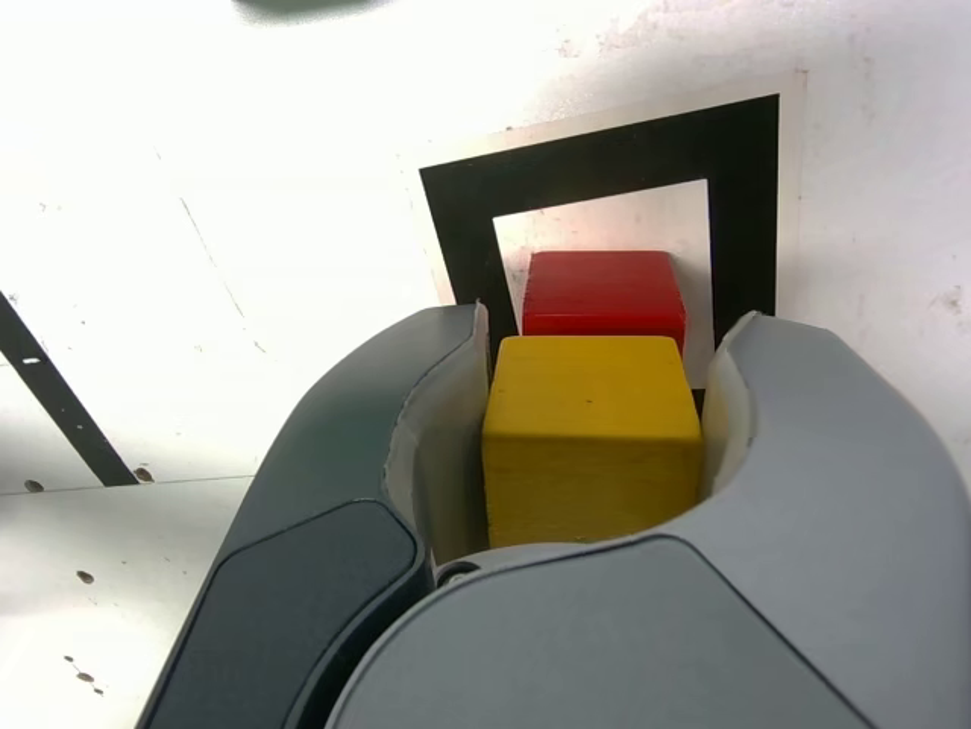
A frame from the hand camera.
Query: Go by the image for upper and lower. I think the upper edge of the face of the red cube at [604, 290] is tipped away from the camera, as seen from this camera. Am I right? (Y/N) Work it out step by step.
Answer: Normal (right, down, forward): (-0.08, -0.86, -0.51)
Result: Y
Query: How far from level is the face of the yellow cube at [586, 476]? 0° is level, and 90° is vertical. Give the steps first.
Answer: Normal (right, down, forward): (-0.12, 0.41, -0.90)
Up: (-0.14, 0.54, -0.83)
Result: 8 deg
